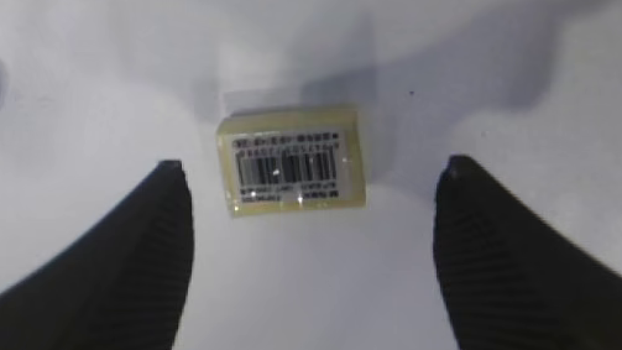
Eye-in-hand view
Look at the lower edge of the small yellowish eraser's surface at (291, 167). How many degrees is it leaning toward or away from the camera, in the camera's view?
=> away by 24°
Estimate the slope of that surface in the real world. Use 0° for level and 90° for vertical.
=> 1°
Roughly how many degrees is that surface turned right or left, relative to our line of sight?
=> left by 10°
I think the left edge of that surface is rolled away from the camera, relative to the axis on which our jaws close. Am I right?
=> yes
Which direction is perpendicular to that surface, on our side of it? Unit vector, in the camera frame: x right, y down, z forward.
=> [-0.12, 0.41, -0.90]
